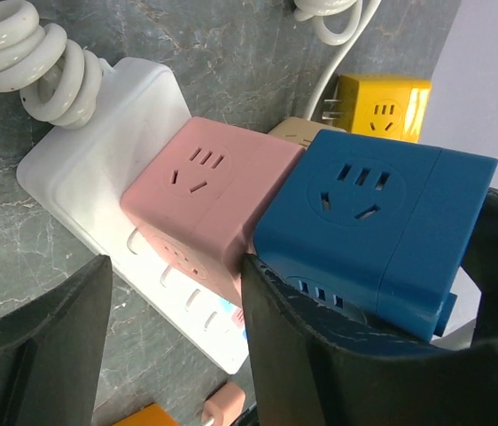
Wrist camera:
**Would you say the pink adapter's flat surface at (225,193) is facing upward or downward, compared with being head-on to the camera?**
Up

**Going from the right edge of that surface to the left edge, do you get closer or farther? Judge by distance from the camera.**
Farther

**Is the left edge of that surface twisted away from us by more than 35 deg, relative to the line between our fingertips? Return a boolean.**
False

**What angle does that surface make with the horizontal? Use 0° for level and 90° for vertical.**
89 deg

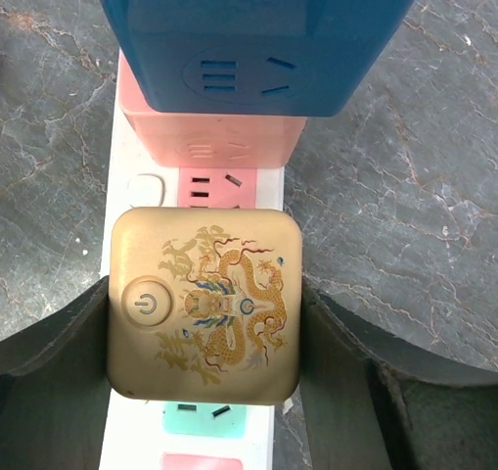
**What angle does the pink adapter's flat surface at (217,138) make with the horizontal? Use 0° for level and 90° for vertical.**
89 deg

